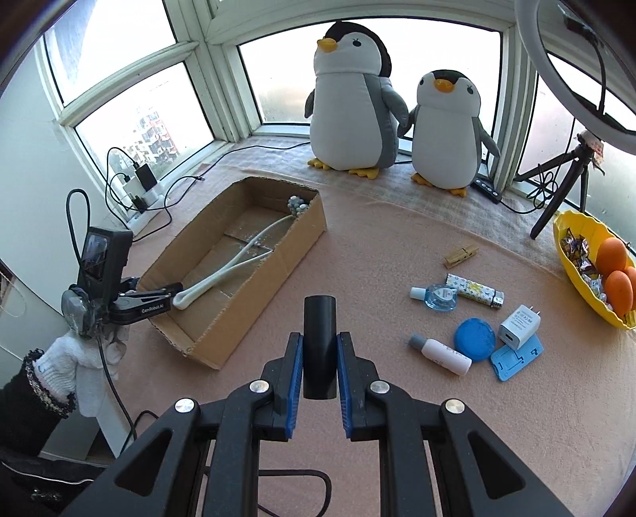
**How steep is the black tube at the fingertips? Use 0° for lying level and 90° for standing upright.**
20°

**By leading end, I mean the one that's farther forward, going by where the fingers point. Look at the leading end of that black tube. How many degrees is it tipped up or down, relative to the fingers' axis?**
61° up

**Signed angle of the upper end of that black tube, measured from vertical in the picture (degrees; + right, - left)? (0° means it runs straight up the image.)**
-2

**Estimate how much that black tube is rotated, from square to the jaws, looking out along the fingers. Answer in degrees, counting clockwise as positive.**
-2

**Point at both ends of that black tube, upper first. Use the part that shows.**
(318, 295) and (321, 399)

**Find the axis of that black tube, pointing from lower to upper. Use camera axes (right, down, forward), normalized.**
(-0.03, -0.95, 0.32)

